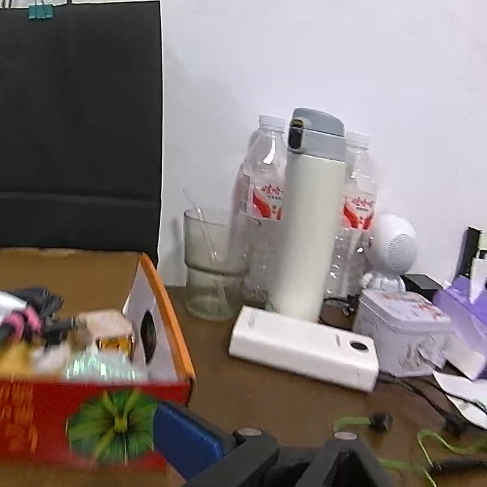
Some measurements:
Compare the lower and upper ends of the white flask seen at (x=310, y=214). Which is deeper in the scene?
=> The lower end
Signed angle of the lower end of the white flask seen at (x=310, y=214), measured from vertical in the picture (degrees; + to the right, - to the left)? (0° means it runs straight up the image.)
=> -8
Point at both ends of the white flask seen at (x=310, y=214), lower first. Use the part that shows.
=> (x=291, y=316) and (x=320, y=110)
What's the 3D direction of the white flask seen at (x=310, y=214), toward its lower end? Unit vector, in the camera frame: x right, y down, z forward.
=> (-0.15, 0.96, 0.25)
